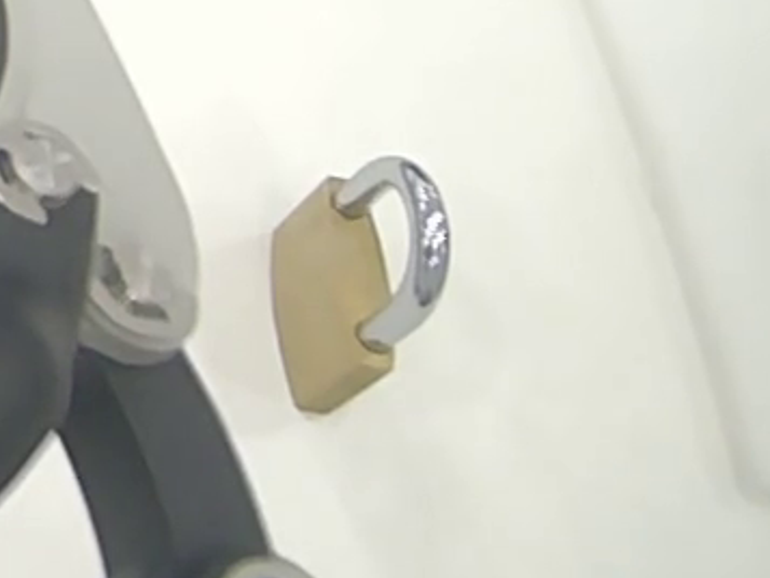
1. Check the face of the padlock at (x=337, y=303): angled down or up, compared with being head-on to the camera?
Up.
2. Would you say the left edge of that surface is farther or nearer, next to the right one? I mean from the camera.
Farther.
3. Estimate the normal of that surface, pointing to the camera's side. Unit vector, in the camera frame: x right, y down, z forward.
(-0.83, -0.11, -0.55)
